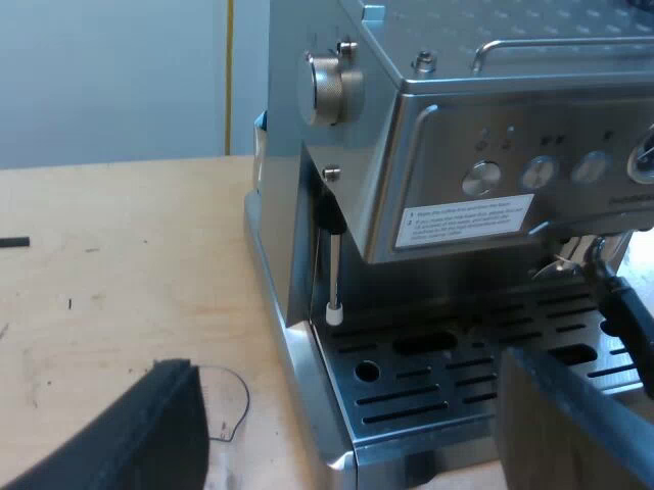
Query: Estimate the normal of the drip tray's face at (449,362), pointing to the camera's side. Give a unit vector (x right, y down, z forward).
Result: [0.11, -0.73, -0.68]
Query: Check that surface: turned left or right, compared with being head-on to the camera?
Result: Right
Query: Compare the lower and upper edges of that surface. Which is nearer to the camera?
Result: The lower edge
